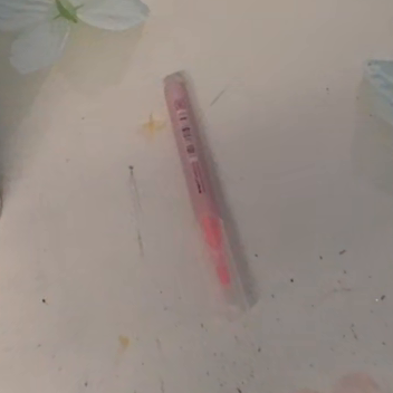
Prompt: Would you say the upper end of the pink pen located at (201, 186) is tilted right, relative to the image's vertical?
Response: No.

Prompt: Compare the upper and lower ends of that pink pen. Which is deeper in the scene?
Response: The upper end.

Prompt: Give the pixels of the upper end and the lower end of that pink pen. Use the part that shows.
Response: (169, 74) and (236, 310)

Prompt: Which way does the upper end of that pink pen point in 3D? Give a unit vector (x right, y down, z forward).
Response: [-0.22, -0.82, 0.53]

